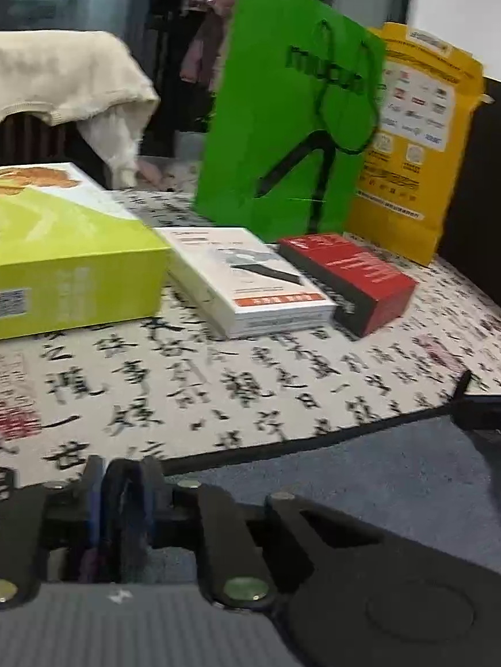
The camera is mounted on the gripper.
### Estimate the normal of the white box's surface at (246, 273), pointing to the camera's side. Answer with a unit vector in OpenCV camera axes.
[0.30, -0.79, -0.53]

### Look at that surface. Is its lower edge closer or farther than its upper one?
closer

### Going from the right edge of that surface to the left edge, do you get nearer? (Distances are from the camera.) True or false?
true

